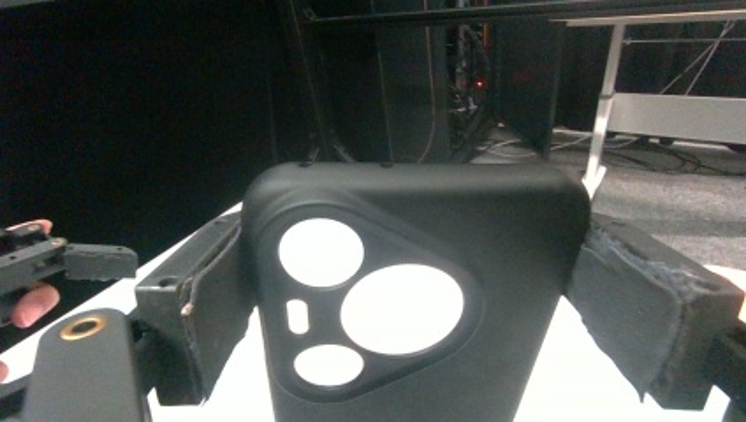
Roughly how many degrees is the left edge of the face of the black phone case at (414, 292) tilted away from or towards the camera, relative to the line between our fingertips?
4 deg towards the camera
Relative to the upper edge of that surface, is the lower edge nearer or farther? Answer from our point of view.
farther
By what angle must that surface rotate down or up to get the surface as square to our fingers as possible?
turn it 3 deg up
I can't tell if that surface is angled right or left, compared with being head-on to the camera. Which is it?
right
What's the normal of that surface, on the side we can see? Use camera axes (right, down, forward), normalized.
[0.07, 0.36, -0.93]
